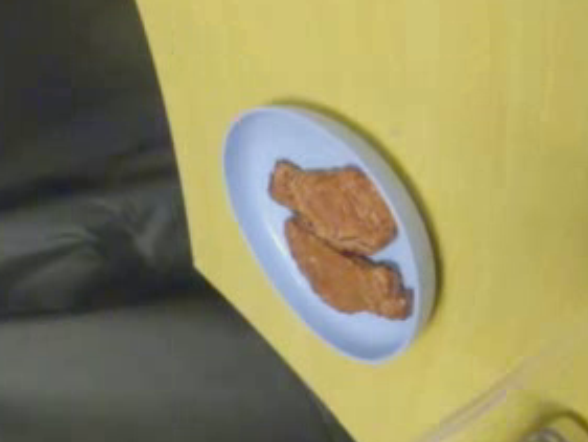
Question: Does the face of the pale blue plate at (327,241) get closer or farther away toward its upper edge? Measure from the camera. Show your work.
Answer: Normal (right, down, forward): x=-0.84, y=0.26, z=-0.48
Result: closer

